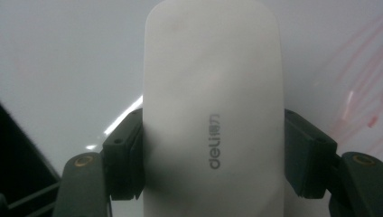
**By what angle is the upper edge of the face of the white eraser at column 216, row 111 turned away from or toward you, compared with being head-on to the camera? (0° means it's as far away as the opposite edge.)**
4° away from me

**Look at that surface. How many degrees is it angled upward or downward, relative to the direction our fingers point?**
23° upward

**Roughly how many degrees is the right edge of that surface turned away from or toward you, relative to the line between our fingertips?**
1° toward me

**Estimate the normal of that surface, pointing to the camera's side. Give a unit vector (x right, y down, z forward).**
[-0.02, -0.09, -1.00]

